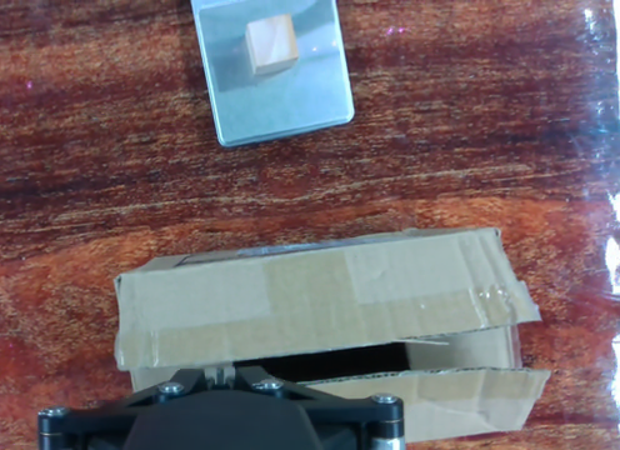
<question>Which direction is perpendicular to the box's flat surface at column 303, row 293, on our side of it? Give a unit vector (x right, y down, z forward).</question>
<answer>[0.03, -0.54, -0.84]</answer>
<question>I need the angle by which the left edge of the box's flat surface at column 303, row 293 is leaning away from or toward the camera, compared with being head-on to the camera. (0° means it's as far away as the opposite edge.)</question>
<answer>2 degrees toward.</answer>
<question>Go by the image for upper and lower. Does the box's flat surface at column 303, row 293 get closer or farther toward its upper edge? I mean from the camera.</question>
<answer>Farther.</answer>
